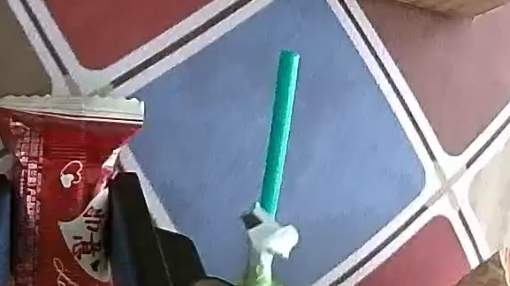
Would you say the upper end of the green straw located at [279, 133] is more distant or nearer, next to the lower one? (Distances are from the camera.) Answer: nearer
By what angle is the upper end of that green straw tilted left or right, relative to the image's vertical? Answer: right by 9 degrees
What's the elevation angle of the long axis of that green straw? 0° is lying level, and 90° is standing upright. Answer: 29 degrees
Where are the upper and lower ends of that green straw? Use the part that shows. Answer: [290, 50] and [265, 216]
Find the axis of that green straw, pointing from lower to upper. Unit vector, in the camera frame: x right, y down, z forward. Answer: [0.12, -0.90, -0.42]
